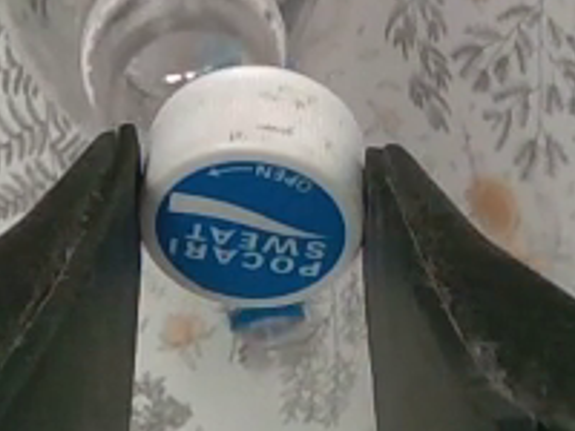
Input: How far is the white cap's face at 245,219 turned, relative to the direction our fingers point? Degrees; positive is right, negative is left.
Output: -1
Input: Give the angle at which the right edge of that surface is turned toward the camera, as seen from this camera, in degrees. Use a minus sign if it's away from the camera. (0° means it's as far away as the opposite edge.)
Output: 3
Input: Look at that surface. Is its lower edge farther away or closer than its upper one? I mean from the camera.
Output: Farther away
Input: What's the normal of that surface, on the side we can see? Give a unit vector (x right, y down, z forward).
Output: [0.00, 0.65, -0.76]
